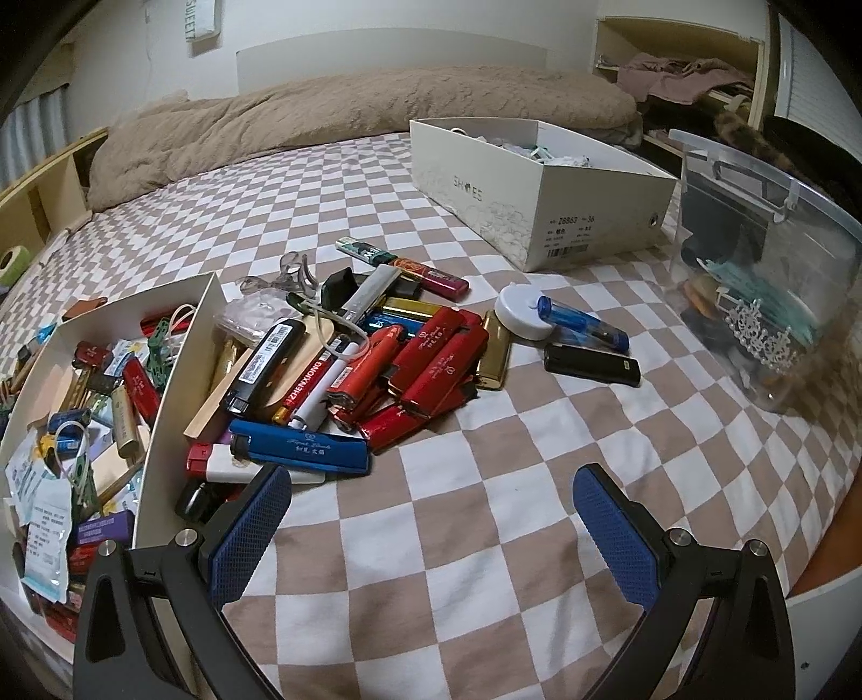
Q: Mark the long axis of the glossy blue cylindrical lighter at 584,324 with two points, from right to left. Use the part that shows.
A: 630,345 and 536,304
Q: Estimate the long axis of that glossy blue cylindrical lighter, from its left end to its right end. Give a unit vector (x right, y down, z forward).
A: [0.95, 0.32, 0.00]
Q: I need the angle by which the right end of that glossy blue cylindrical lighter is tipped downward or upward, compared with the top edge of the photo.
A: Down by 23 deg.
